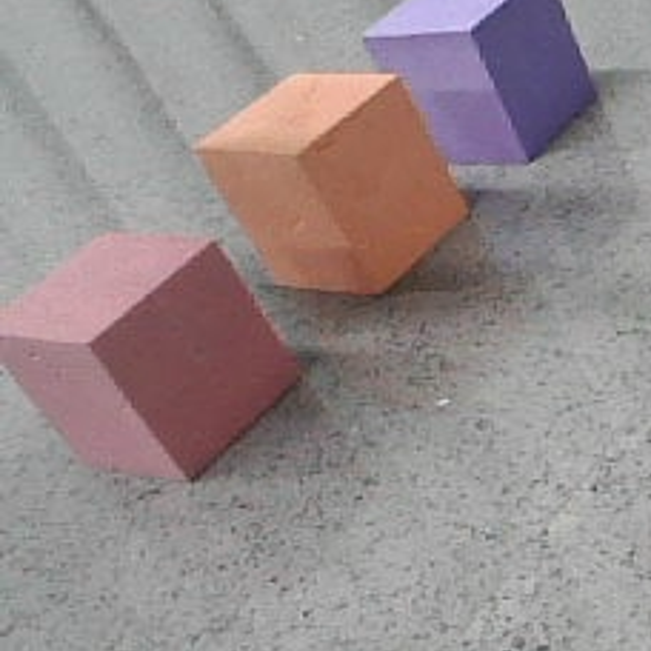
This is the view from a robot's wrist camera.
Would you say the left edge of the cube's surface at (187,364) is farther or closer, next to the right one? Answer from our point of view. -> Closer.
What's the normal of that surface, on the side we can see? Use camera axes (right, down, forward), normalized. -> (0.62, 0.07, -0.78)
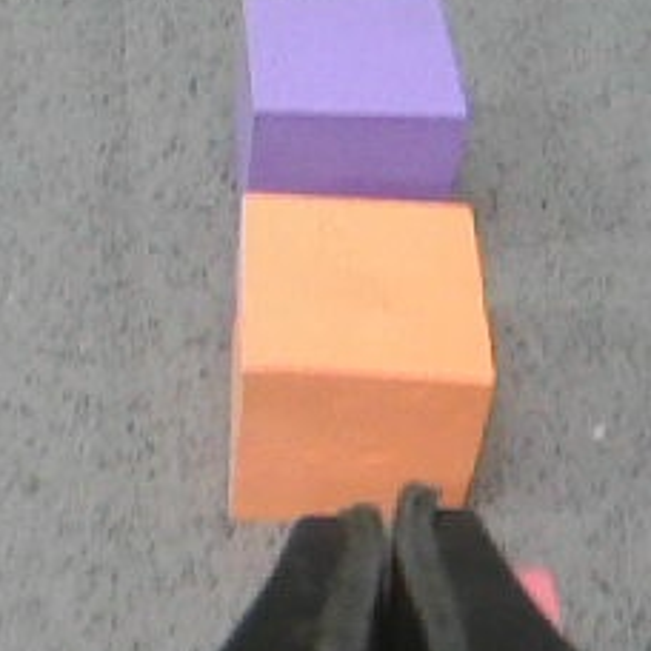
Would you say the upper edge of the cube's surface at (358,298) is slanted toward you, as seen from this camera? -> No.
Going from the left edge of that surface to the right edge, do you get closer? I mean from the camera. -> No.
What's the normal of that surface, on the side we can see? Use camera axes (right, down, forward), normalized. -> (0.09, -0.66, -0.75)
